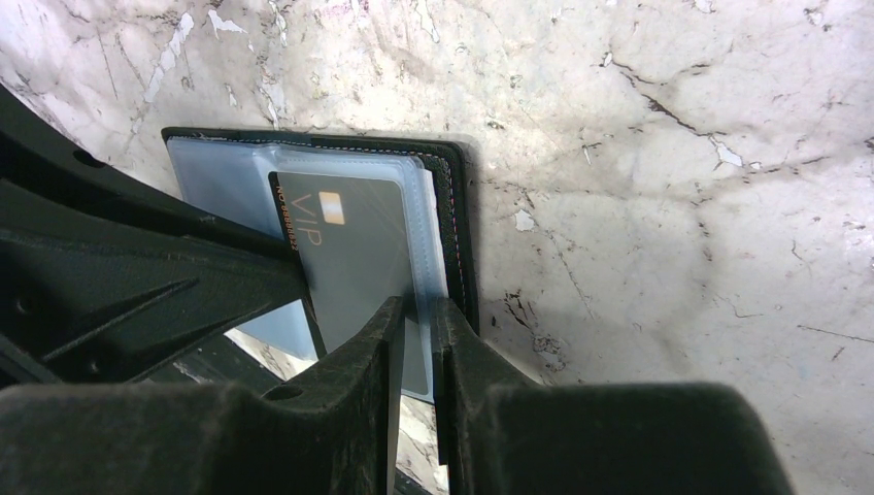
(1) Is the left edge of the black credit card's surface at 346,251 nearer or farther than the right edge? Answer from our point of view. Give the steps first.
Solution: Normal (right, down, forward): x=-0.46, y=0.44, z=-0.77
Result: farther
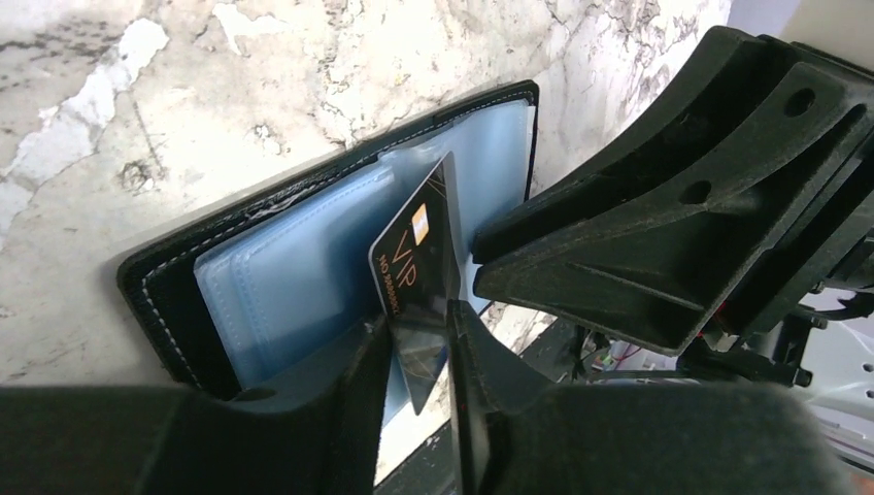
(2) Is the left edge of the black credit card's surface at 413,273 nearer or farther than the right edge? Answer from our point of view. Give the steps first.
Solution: Normal (right, down, forward): x=0.87, y=0.18, z=-0.47
Result: nearer
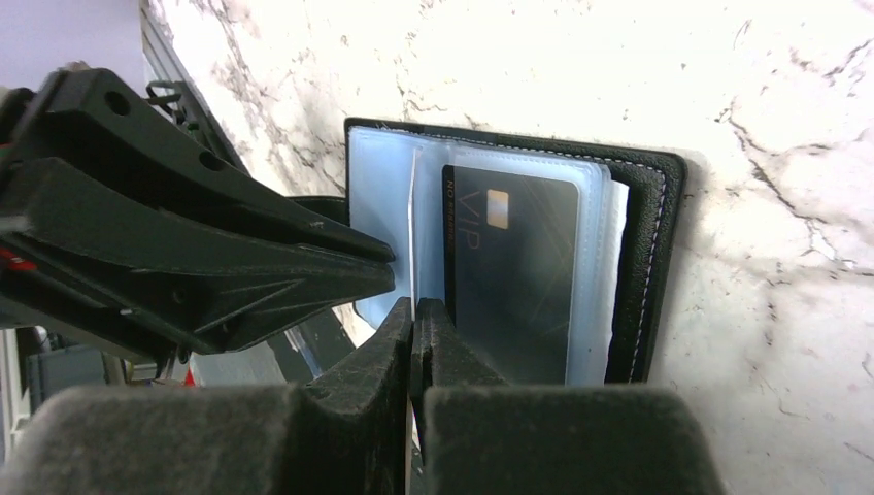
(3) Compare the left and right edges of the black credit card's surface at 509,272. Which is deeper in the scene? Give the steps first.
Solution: Normal (right, down, forward): x=-0.78, y=0.17, z=-0.59
Result: the left edge
